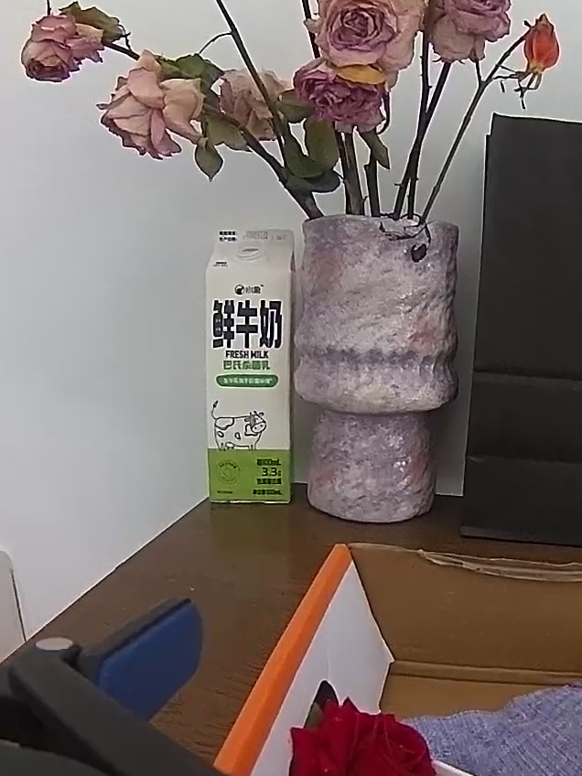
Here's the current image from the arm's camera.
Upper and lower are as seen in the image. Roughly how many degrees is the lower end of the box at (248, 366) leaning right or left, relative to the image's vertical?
0 degrees
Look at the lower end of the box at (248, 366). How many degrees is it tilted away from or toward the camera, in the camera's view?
Away from the camera by 7 degrees
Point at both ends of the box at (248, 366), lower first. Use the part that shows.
(251, 502) and (250, 230)
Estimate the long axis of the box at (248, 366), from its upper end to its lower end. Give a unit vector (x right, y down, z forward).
(0.00, 0.99, 0.15)
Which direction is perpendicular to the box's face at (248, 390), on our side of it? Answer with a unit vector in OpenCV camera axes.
(-0.08, 0.15, -0.98)
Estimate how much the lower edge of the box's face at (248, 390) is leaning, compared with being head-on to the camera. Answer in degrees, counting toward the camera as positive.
-9
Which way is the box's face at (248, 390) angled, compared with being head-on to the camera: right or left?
Left
